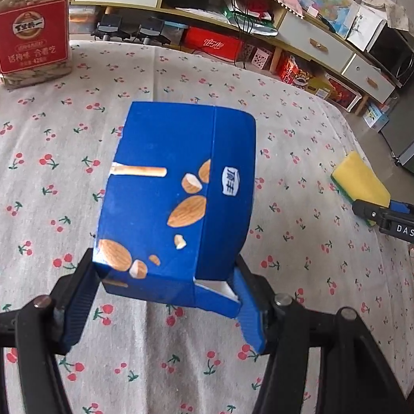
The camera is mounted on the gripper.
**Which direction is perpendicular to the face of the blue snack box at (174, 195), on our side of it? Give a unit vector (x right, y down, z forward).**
x=-0.01, y=-0.34, z=-0.94

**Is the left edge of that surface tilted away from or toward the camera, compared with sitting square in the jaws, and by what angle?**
Away by 12°.

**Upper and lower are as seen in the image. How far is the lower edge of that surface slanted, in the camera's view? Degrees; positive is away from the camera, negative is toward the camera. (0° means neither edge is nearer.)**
-23

